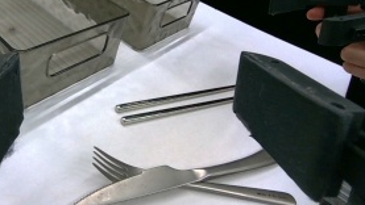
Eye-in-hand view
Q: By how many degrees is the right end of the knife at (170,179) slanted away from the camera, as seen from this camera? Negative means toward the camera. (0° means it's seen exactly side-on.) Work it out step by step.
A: Ends: right (273,159); left (74,196)
Axis, left to right (right, down, forward): [0.79, -0.07, 0.60]
Result: 36
